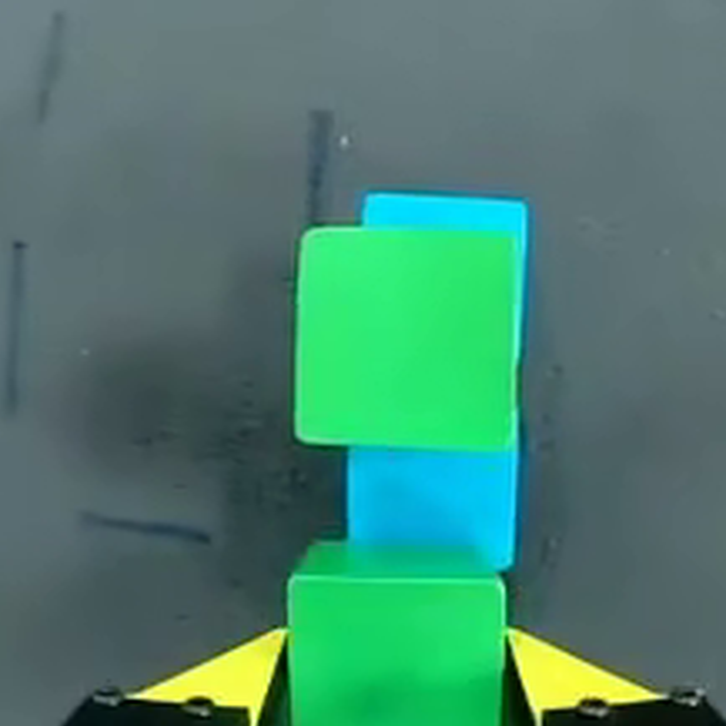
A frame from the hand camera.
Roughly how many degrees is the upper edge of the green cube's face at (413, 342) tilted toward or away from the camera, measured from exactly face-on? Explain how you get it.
Normal (right, down, forward): (-0.16, -0.03, -0.99)
Result: Away by 4 degrees

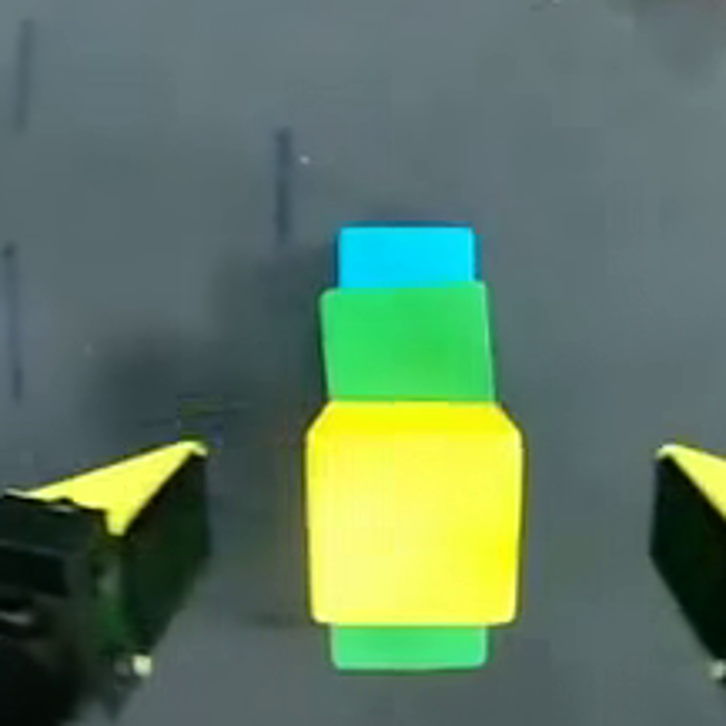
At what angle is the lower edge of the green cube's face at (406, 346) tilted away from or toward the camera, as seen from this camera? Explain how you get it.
Normal (right, down, forward): (-0.03, 0.08, -1.00)
Result: Away by 3 degrees

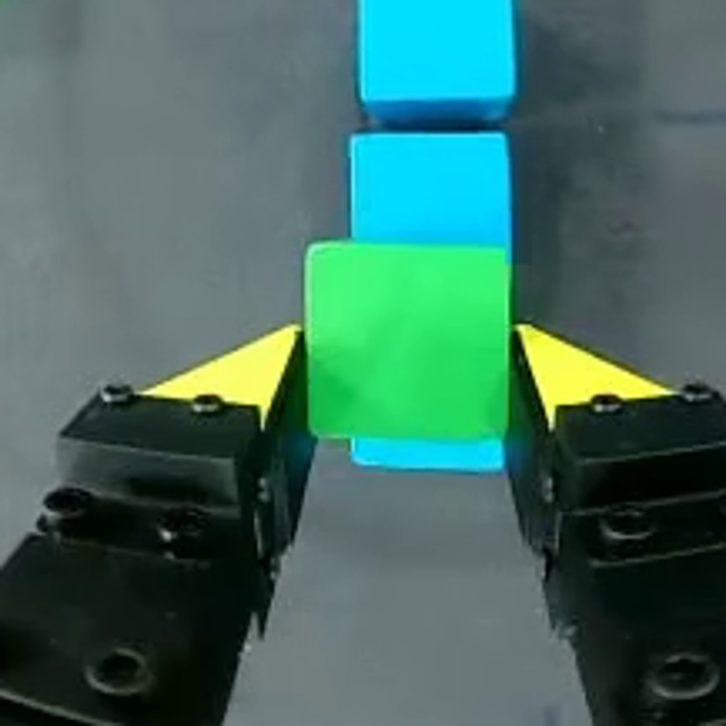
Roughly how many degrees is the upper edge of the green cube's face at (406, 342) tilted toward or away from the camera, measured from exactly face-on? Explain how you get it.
Normal (right, down, forward): (-0.12, 0.16, -0.98)
Result: Toward by 7 degrees

